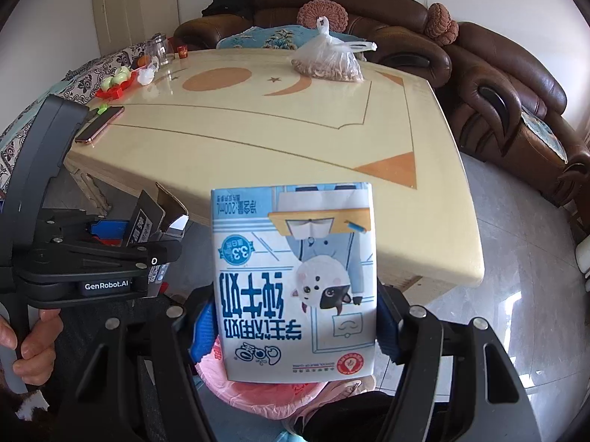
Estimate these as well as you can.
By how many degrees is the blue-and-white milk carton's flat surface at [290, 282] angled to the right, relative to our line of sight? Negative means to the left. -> -2
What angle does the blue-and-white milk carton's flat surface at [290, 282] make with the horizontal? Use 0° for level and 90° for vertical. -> 31°
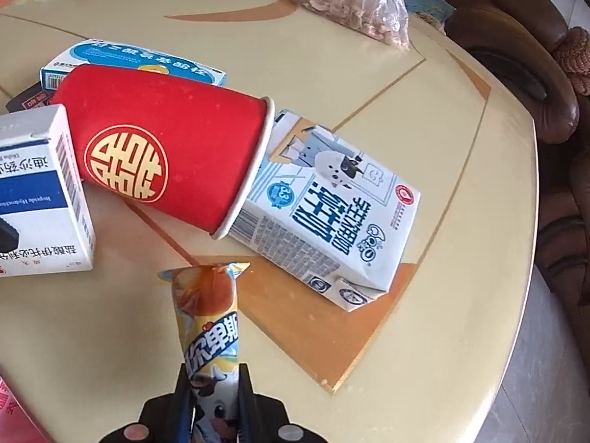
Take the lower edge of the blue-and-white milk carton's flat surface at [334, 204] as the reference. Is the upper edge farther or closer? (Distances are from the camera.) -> farther
